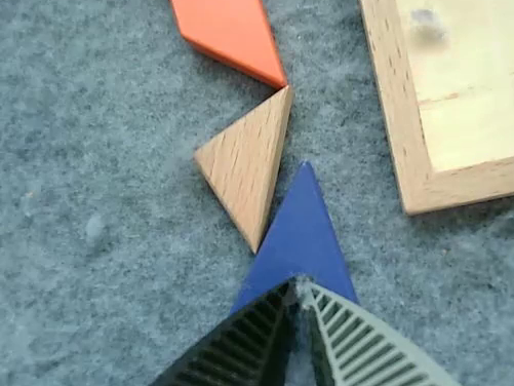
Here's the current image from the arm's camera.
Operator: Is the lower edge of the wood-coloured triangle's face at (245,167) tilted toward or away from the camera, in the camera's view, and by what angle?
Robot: Toward by 10 degrees
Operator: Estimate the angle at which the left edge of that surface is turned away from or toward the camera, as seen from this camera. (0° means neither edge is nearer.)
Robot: Away by 17 degrees
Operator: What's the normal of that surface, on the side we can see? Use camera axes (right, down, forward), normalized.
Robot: (-0.26, -0.12, -0.96)
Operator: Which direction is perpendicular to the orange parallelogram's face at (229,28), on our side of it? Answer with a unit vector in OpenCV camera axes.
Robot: (-0.28, -0.10, -0.96)
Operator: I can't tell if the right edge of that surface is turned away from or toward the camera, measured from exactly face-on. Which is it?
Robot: Toward
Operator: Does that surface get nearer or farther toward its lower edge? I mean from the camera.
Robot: Nearer
